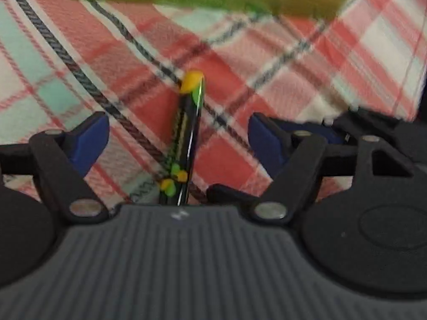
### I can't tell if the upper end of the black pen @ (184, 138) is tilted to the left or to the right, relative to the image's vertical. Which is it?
Right.

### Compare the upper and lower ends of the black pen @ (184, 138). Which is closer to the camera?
Lower.

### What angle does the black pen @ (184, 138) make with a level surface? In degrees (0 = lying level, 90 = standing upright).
0 degrees.

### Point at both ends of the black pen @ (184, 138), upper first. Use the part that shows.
(196, 70) and (171, 206)

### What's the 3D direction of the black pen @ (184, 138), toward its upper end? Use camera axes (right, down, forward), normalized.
x=0.11, y=-0.92, z=0.37

